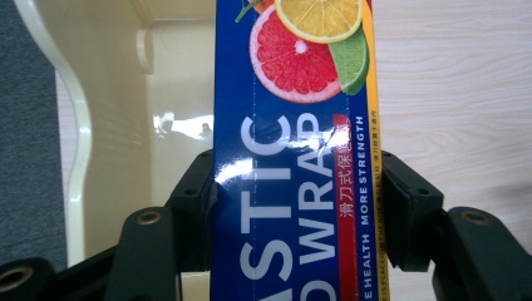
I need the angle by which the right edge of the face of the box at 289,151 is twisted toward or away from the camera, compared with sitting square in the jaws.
2 degrees away
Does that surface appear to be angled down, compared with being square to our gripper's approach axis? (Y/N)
N
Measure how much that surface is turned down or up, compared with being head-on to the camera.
8 degrees up
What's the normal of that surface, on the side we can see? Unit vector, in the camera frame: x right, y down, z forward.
(0.04, -0.14, -0.99)
